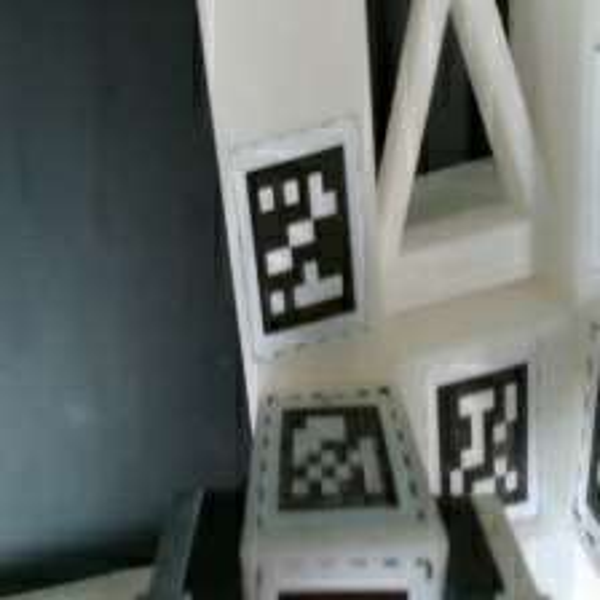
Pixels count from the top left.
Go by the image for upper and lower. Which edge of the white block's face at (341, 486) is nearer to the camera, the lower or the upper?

the lower edge

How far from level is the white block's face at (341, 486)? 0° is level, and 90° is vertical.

87°

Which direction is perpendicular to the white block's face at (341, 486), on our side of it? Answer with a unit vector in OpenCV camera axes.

x=-0.04, y=-0.93, z=-0.38

